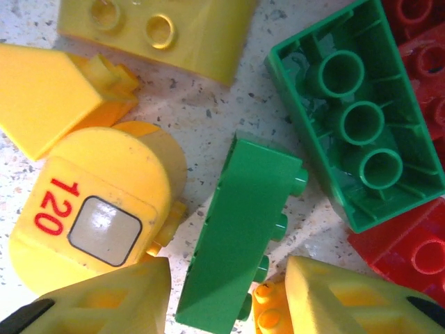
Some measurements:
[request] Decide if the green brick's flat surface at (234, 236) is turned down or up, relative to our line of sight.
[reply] down
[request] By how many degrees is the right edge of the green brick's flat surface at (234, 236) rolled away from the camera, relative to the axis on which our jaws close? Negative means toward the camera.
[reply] -1
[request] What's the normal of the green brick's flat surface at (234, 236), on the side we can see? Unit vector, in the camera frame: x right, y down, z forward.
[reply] [-0.03, 0.21, -0.98]
